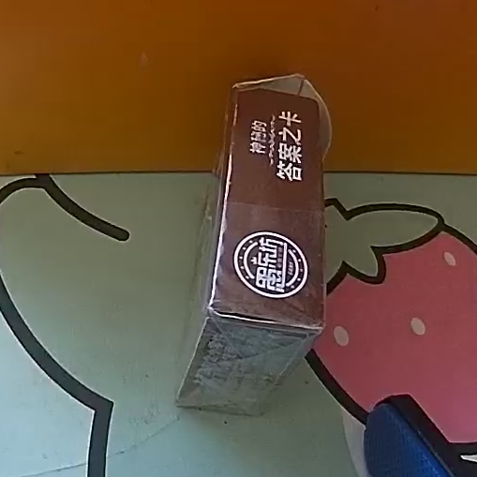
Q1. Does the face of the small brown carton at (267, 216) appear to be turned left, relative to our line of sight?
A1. No

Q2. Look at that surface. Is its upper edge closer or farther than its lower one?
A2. Farther

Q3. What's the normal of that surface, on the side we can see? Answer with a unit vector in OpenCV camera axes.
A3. x=0.18, y=-0.57, z=-0.80

